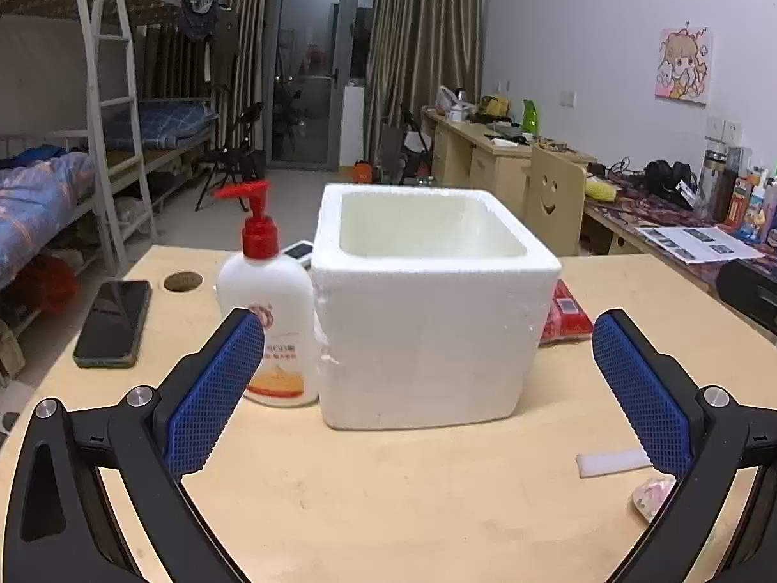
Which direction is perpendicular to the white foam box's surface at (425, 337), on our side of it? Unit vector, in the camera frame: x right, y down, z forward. (0.09, 0.53, -0.84)
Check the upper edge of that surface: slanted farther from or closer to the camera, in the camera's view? closer
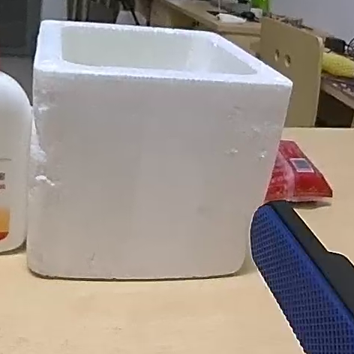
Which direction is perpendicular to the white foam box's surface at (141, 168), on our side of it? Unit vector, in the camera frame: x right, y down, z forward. (0.24, 0.48, -0.84)
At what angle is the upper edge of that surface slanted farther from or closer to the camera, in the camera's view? 28 deg closer
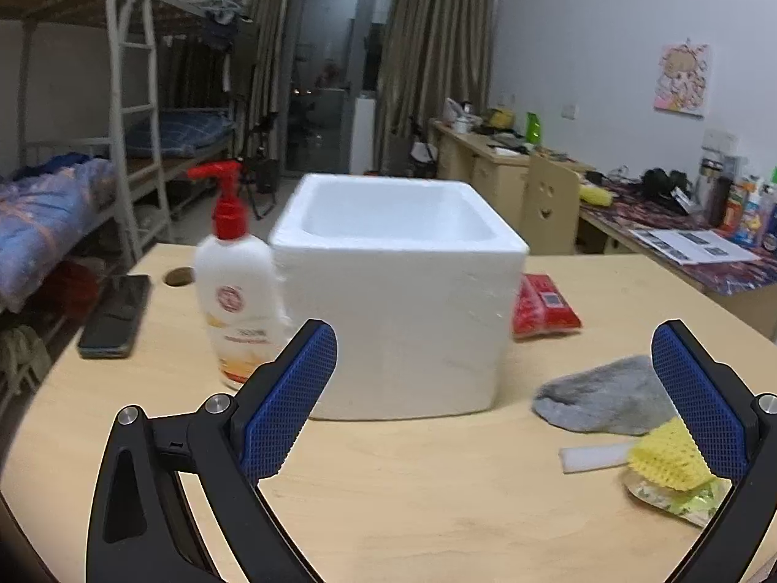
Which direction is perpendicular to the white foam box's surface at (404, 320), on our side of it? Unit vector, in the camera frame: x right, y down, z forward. (0.07, 0.51, -0.86)
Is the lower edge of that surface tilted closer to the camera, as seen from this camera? no
